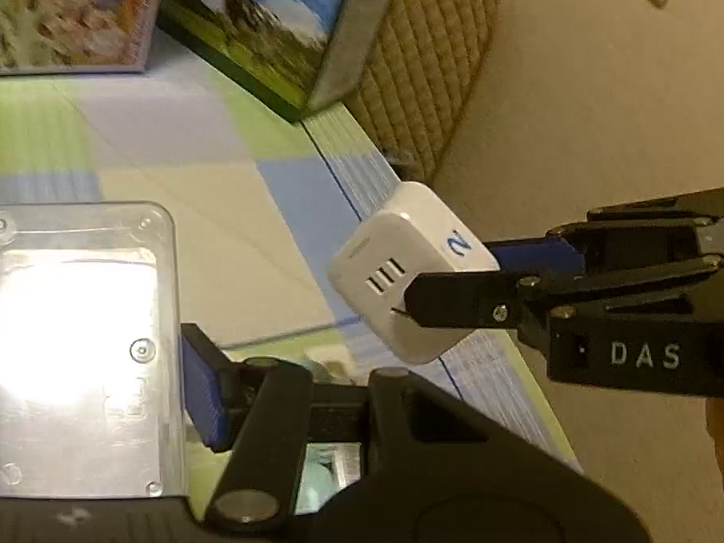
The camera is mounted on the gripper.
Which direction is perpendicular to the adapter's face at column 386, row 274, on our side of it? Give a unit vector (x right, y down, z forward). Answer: (-0.38, 0.36, -0.85)
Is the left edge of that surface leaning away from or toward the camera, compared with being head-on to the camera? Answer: Away.
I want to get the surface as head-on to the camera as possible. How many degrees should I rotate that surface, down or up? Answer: Turn it 23° up.
